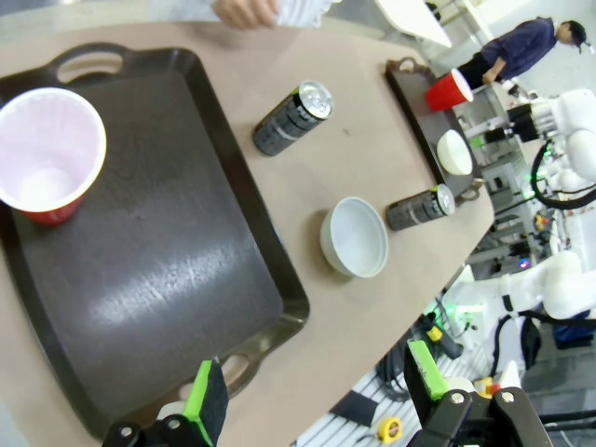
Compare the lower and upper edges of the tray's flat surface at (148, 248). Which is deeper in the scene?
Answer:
upper
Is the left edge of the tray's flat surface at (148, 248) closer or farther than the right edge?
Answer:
closer
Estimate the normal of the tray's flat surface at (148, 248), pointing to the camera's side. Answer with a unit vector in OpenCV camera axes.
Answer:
(0.60, -0.26, -0.75)
